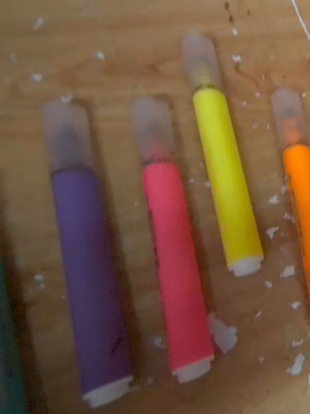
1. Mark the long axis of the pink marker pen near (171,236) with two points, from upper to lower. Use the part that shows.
(147,97) and (197,378)
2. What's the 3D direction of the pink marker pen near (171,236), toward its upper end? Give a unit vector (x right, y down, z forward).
x=-0.16, y=-0.93, z=0.33
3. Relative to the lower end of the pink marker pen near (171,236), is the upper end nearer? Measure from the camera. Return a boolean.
False
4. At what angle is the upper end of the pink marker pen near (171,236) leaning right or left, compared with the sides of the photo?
Left by 10°.
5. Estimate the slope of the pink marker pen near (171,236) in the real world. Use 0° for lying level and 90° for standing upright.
0°.
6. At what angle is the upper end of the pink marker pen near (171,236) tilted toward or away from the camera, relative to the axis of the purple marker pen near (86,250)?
Toward by 2°.
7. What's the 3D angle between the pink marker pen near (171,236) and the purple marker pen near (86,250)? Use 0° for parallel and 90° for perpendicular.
2°.
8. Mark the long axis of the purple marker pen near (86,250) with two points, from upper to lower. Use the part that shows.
(65,102) and (108,403)
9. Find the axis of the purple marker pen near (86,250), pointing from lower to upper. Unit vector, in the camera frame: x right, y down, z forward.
x=-0.18, y=-0.92, z=0.36
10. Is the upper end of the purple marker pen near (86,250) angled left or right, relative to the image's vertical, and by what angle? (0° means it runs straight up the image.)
Left by 8°.
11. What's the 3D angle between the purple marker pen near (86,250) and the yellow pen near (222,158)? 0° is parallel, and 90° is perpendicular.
2°.
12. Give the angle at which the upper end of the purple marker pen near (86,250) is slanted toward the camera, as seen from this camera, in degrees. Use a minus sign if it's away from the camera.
-19
